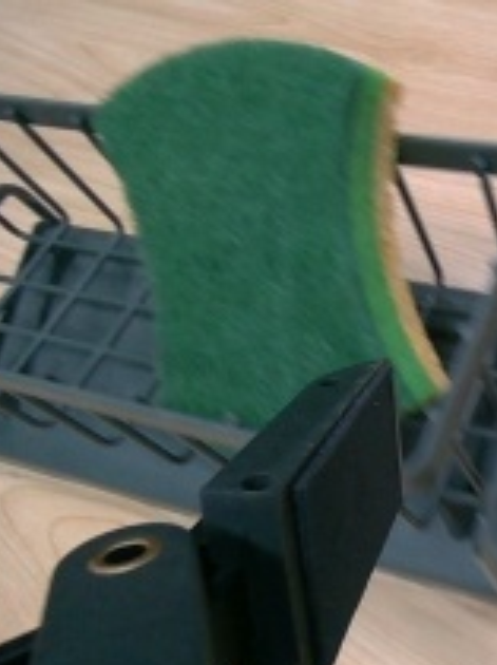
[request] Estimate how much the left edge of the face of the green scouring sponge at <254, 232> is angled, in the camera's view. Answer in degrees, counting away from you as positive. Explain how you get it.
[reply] Normal (right, down, forward): (-0.60, 0.05, -0.80)
Result: 37
